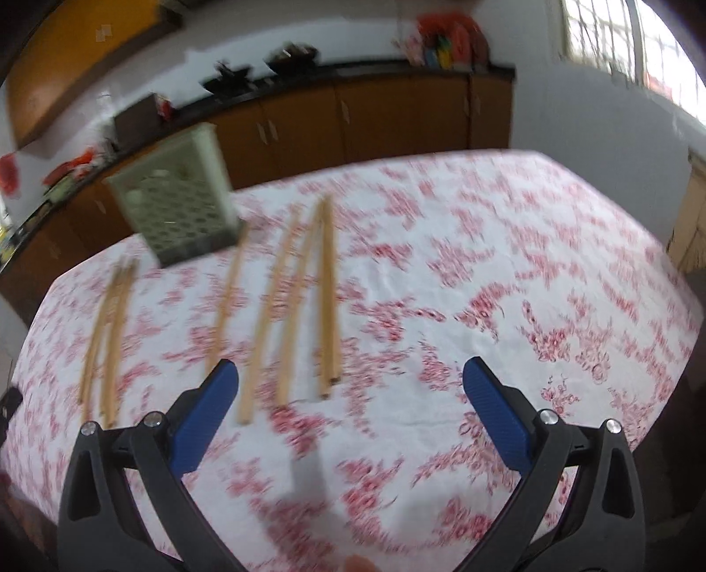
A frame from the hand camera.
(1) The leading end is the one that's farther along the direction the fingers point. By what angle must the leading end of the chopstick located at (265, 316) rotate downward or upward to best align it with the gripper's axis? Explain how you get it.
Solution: Ends: upper (296, 209); lower (243, 424)
Axis, lower to upper (right, down, forward): (0.00, -0.71, 0.70)
Fingers: (-0.01, -0.25, 0.97)
Result: Turn it 31° downward
